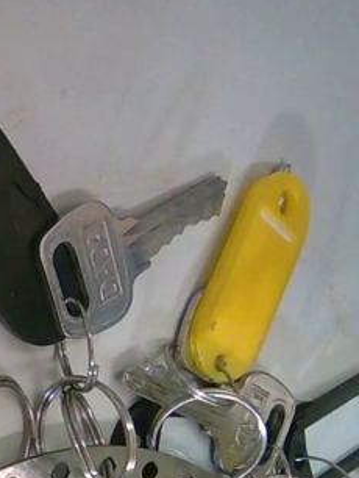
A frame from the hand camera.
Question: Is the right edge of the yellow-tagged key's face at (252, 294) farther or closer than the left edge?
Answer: farther

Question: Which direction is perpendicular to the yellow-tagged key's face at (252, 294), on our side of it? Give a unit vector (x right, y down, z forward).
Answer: (0.75, 0.01, -0.66)

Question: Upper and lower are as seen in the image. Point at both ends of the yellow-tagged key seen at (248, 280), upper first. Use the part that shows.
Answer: (291, 174) and (207, 379)

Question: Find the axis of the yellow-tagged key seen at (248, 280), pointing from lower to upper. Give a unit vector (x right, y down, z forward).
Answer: (0.31, -0.88, 0.36)

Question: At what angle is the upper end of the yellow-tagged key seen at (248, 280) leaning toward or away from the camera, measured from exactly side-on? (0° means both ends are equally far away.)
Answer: away by 20 deg

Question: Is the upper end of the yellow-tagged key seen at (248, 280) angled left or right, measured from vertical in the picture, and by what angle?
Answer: right by 22 deg

